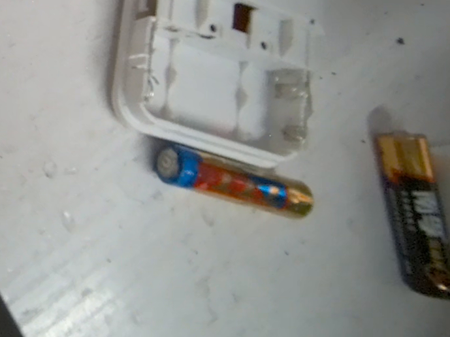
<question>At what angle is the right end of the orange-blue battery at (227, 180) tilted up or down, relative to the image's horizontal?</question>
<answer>18° down</answer>
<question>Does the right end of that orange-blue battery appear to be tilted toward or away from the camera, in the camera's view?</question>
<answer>Away from the camera</answer>
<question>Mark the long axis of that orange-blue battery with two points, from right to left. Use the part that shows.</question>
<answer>(312, 207) and (156, 157)</answer>
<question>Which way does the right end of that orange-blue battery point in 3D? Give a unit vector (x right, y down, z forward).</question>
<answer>(0.68, 0.19, 0.71)</answer>
